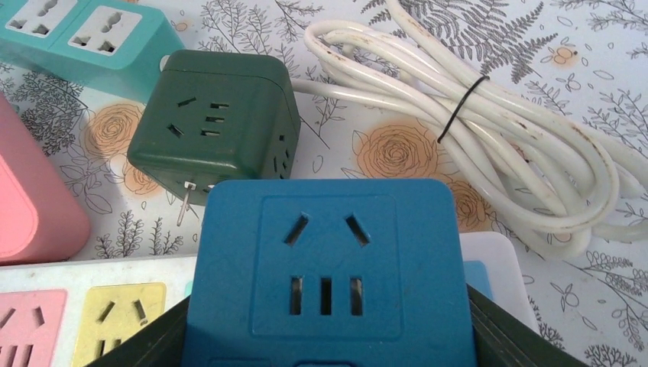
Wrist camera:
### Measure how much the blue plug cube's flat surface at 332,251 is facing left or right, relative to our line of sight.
1 deg left.

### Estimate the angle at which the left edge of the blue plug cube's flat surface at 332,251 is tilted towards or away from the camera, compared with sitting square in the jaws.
0 deg.

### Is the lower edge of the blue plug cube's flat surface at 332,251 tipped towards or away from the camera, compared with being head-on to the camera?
Towards.

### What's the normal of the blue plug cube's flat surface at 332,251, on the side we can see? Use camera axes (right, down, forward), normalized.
(-0.04, -0.40, -0.91)

